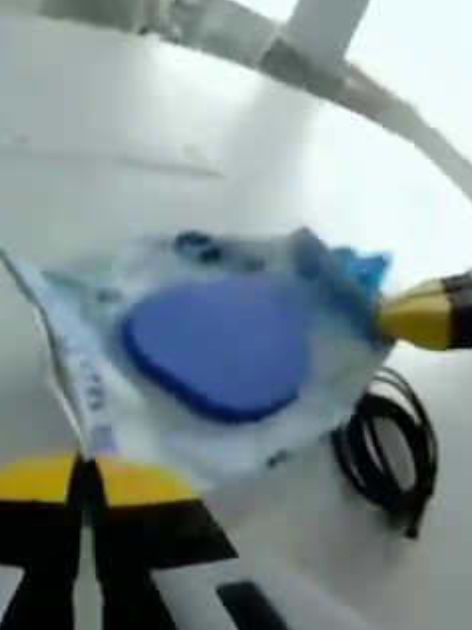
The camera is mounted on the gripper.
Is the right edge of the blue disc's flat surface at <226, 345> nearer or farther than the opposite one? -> farther
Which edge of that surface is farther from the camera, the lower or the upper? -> upper
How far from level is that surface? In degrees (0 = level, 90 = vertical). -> 1°
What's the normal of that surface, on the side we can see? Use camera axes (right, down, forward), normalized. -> x=0.49, y=-0.61, z=-0.62
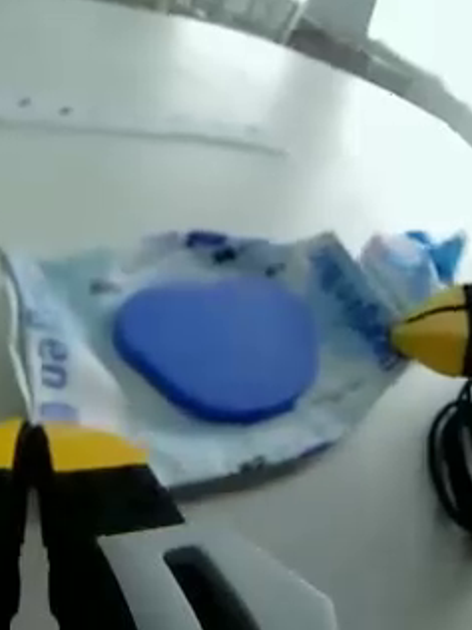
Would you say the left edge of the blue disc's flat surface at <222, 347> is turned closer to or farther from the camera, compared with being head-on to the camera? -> closer
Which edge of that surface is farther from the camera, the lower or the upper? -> upper
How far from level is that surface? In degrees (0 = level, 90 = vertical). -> 2°
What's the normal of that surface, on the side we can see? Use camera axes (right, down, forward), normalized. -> x=0.45, y=-0.63, z=-0.63
